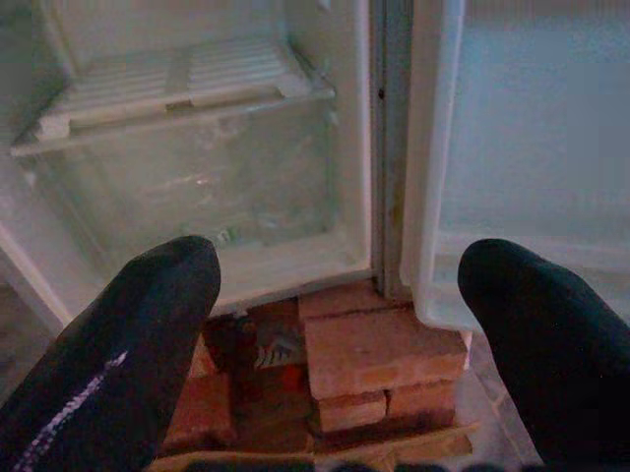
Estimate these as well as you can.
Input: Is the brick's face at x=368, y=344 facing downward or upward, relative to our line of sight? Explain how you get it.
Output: Normal (right, down, forward): (-0.10, -0.71, -0.70)
Result: up
